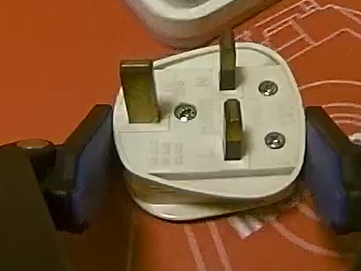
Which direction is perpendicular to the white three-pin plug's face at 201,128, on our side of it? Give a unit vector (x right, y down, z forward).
[-0.07, -0.37, -0.93]
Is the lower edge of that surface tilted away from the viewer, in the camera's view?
no
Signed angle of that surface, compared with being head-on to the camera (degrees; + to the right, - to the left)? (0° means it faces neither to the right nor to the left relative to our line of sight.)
-2
